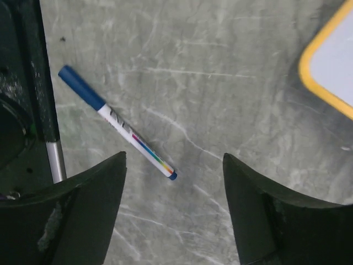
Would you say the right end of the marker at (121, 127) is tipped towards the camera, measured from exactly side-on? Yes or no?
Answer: No
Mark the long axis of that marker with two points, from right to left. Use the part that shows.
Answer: (175, 178) and (61, 68)
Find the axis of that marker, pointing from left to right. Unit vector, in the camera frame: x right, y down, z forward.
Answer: [0.62, 0.68, 0.39]
